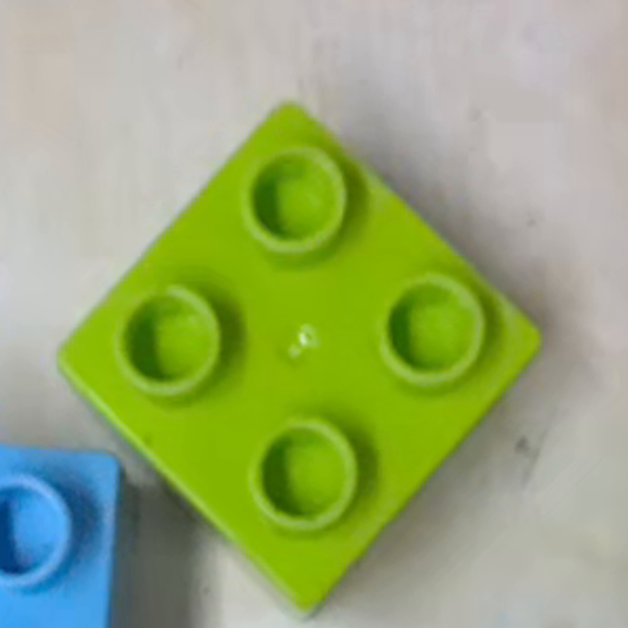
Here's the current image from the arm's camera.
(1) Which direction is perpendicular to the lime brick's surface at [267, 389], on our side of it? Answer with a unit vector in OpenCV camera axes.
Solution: x=0.03, y=-0.26, z=-0.96
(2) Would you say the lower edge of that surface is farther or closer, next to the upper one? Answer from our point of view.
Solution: closer
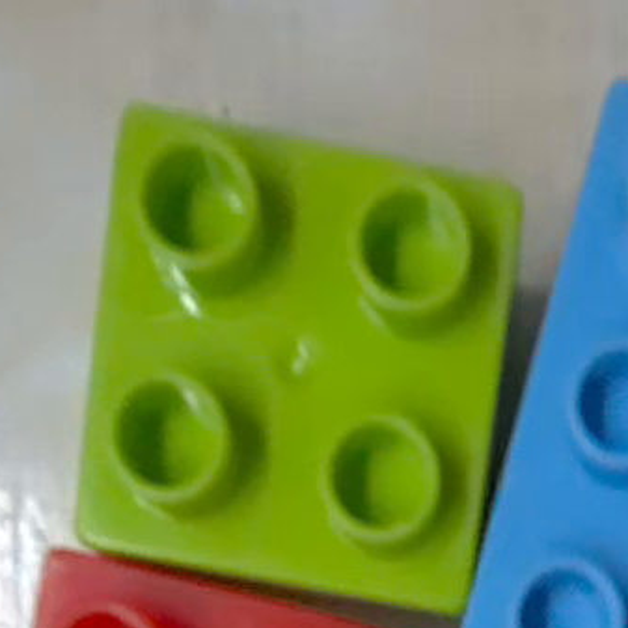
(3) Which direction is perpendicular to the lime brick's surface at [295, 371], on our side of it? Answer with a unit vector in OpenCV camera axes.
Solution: x=-0.11, y=-0.35, z=-0.93
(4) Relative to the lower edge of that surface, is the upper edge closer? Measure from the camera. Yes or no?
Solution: no
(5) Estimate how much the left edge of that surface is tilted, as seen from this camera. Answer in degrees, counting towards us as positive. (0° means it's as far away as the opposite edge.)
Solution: -8
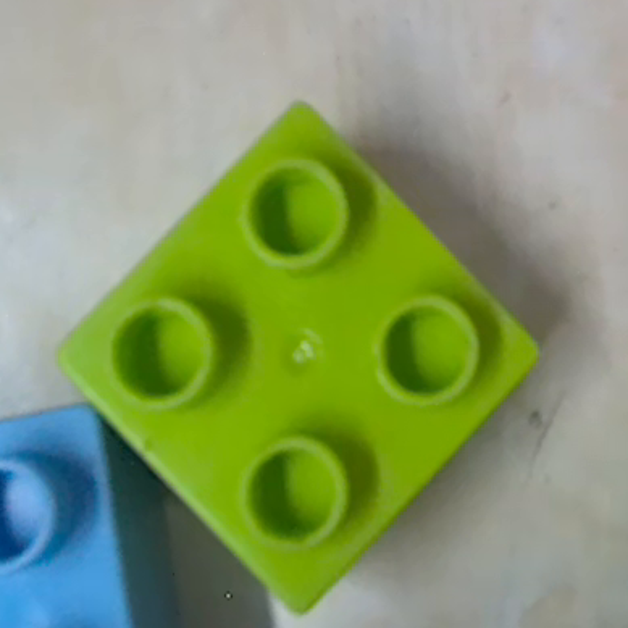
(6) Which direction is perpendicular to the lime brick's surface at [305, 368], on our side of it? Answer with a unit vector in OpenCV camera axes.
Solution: x=-0.10, y=-0.10, z=-0.99
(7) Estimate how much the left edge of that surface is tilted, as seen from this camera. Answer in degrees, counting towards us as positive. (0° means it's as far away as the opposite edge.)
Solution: -6
